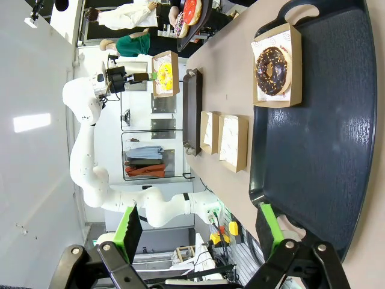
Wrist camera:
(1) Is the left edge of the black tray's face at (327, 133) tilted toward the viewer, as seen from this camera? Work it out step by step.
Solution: Normal (right, down, forward): (-0.97, 0.03, -0.26)
Result: Nope.
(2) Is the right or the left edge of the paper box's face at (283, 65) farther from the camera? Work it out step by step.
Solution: Normal (right, down, forward): (-0.94, 0.00, -0.35)
Result: Left.
